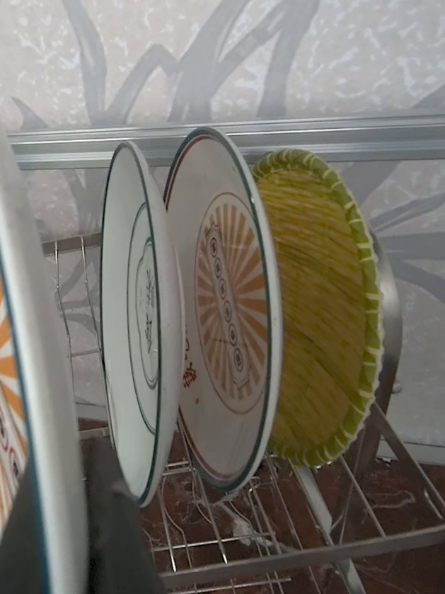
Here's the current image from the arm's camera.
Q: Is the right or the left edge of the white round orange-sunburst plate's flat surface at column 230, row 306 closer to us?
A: Right
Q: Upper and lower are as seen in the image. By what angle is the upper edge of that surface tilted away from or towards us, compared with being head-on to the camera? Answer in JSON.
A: {"direction": "towards", "degrees": 4}
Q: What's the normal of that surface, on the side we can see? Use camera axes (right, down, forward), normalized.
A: (-0.93, 0.02, -0.37)
